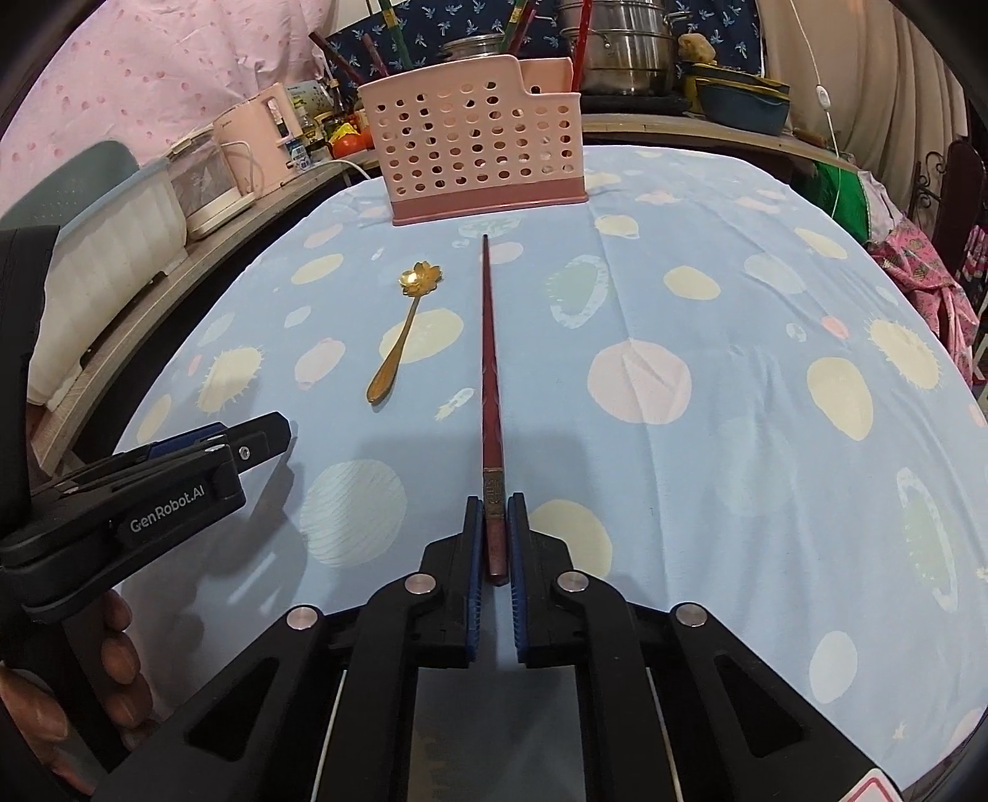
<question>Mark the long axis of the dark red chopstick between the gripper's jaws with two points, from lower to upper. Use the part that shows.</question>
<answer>[498, 585] and [484, 235]</answer>
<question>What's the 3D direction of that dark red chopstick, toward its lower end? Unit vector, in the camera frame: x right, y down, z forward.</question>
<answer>x=0.03, y=0.73, z=-0.68</answer>
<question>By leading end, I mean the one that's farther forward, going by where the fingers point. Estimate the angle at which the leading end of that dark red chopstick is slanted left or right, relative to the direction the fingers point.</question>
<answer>Left by 3 degrees</answer>
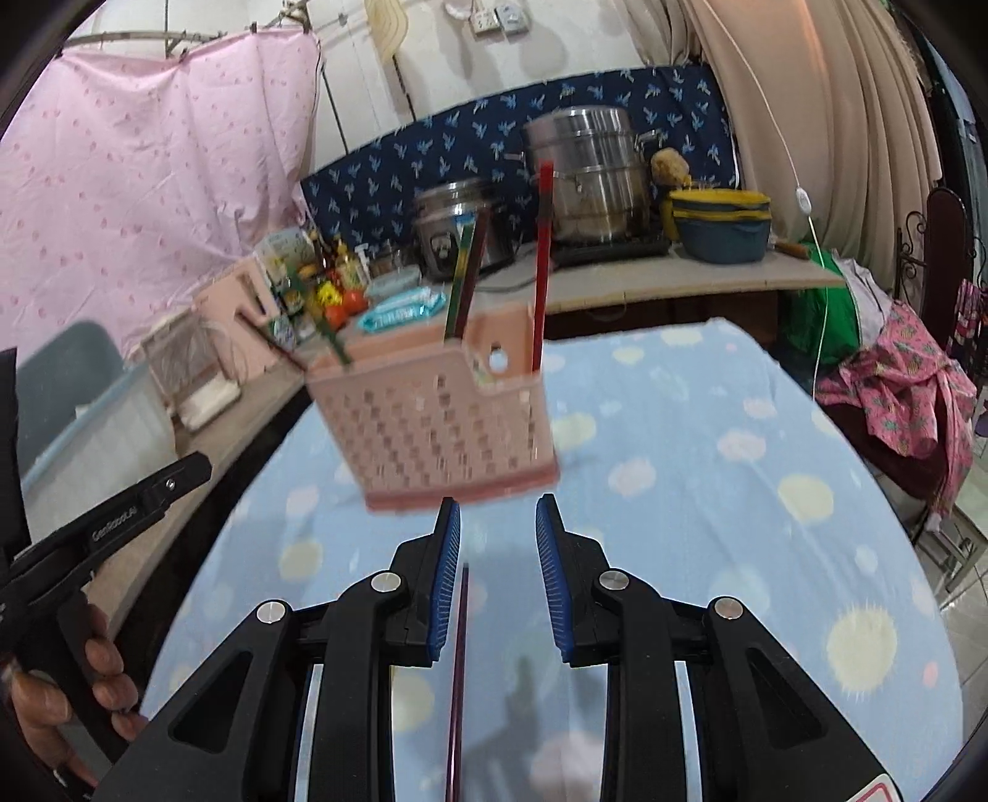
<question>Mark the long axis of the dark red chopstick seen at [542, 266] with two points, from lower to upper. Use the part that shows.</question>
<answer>[535, 372] and [548, 161]</answer>
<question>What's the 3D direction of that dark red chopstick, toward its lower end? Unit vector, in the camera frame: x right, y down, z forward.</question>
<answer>x=-0.01, y=0.83, z=0.56</answer>
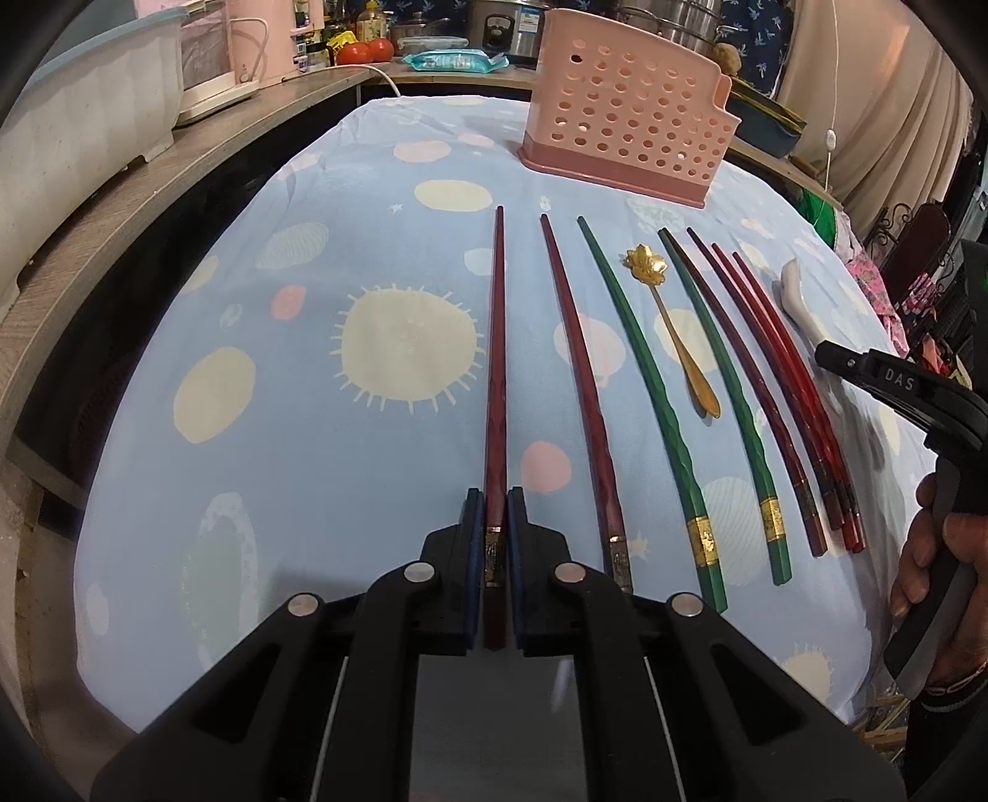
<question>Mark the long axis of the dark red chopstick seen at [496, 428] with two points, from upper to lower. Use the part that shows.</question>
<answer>[499, 206] and [493, 649]</answer>
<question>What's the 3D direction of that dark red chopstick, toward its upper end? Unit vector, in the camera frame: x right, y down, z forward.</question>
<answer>x=0.02, y=-0.83, z=0.56</answer>
